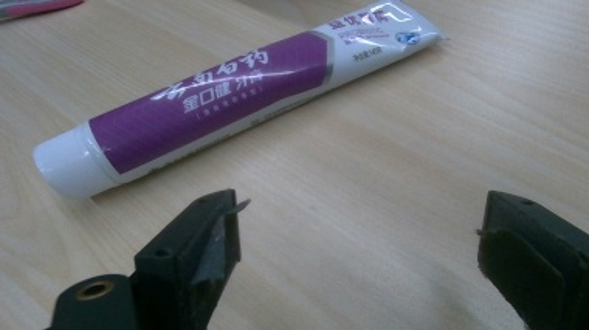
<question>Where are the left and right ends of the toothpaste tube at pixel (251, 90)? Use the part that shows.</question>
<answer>(46, 179) and (436, 10)</answer>
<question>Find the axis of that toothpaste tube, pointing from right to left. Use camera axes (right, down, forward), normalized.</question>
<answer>(-0.86, 0.45, -0.22)</answer>
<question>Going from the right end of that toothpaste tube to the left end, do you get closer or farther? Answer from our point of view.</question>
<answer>Closer</answer>
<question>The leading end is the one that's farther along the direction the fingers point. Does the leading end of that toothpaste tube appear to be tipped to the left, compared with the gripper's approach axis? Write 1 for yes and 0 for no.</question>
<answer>0</answer>
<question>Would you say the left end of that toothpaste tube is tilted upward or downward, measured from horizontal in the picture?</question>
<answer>Downward</answer>
